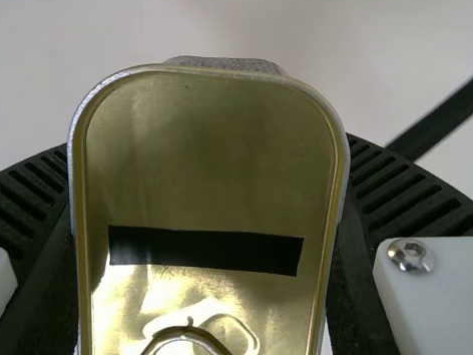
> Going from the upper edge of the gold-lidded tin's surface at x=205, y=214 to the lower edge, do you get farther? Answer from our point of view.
yes
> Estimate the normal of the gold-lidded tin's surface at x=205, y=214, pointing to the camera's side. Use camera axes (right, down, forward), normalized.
x=0.02, y=0.30, z=-0.95
